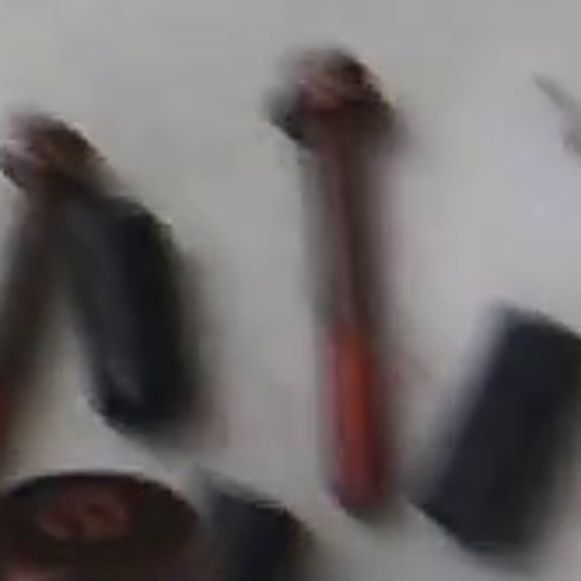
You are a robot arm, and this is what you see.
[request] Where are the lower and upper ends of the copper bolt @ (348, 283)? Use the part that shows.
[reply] (362, 513) and (334, 52)
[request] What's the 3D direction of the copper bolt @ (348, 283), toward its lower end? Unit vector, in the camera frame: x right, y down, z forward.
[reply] (0.04, 0.90, -0.42)
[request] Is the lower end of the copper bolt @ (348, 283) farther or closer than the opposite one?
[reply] closer
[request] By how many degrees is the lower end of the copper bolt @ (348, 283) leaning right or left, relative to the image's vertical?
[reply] 4° right
